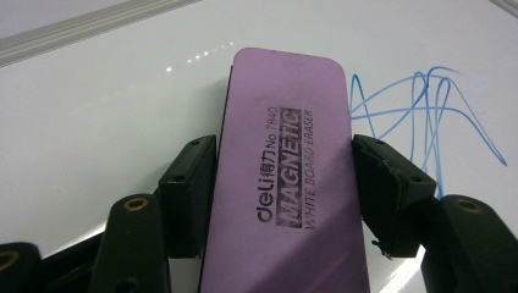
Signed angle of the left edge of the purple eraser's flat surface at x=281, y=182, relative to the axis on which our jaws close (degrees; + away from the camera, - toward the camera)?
-5
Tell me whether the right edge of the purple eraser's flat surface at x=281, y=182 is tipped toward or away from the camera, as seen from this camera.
Away
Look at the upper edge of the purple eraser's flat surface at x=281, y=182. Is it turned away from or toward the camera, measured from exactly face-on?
Away
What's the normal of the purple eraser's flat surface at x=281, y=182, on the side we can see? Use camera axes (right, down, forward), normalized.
[0.09, -0.45, -0.89]
